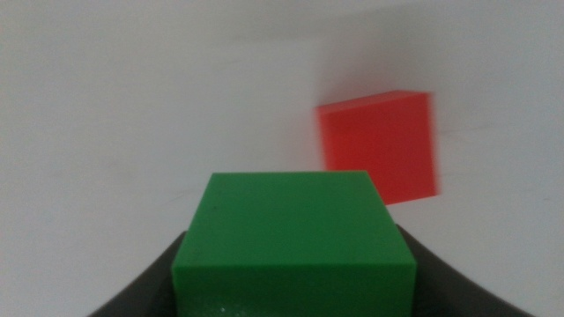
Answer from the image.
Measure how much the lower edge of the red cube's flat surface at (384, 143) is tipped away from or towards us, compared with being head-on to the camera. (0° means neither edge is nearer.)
7° away
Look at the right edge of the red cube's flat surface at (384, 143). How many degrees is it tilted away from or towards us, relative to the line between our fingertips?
1° towards
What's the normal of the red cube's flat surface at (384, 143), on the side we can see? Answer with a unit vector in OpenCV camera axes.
[-0.01, 0.16, -0.99]
